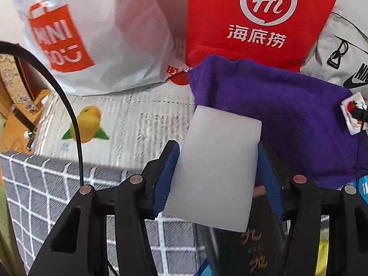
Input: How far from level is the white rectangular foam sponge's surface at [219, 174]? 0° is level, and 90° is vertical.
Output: 6 deg
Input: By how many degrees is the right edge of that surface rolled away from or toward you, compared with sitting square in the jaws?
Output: 6 deg away
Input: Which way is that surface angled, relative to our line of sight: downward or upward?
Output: Up
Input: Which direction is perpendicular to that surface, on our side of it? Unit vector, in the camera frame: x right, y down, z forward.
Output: x=-0.04, y=-0.33, z=-0.94
